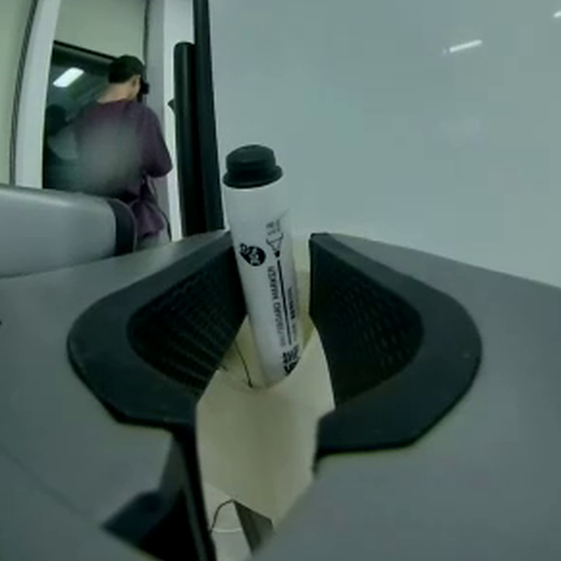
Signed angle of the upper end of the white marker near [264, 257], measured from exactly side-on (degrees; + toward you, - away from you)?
45
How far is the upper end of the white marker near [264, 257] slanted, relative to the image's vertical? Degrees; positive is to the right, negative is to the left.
-9
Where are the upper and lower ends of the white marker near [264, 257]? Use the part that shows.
[248, 146] and [286, 380]
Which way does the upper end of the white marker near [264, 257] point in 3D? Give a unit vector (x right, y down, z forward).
x=-0.11, y=-0.73, z=-0.67
